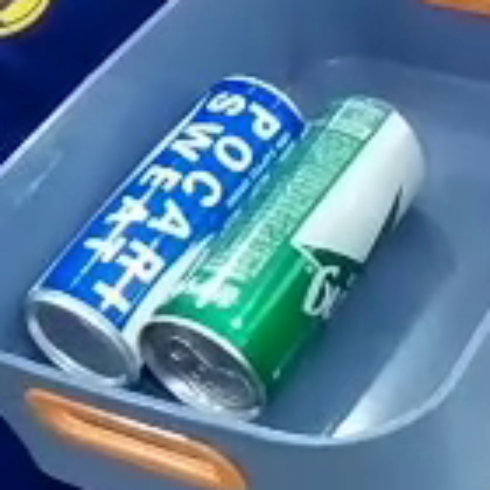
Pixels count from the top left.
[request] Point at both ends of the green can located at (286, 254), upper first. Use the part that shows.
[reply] (400, 114) and (176, 396)
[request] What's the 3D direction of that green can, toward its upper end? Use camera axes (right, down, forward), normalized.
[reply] (0.53, -0.67, 0.52)
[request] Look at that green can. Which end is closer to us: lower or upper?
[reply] Lower
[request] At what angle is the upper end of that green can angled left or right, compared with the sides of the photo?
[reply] Right by 38 degrees
